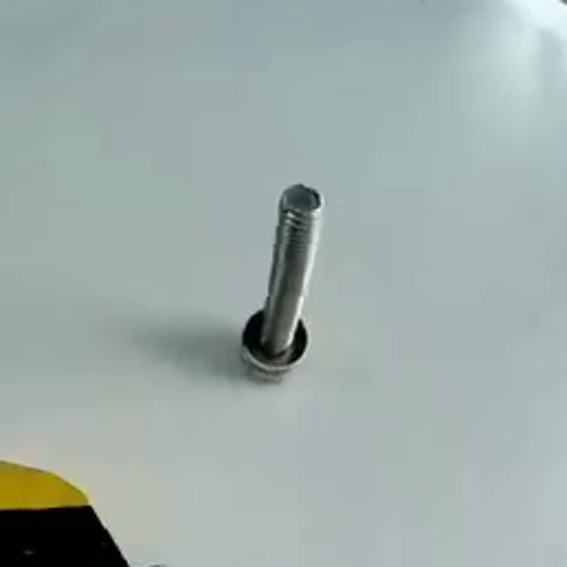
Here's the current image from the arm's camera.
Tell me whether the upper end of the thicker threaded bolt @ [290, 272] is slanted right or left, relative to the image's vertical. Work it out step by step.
Ends: upper [303, 185]; lower [270, 358]
Result: Right
